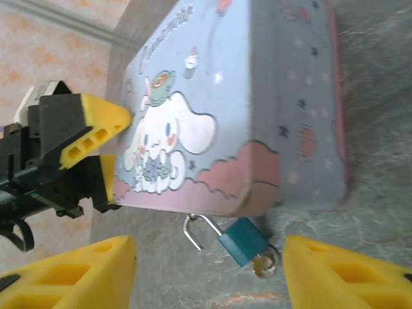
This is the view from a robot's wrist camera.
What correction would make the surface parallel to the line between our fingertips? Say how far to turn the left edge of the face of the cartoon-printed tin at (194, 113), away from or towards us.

turn it 55 degrees towards us

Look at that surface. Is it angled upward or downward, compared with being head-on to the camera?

up

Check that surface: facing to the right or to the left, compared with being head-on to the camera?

left

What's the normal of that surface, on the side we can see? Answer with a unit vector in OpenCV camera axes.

(-0.82, -0.11, -0.56)

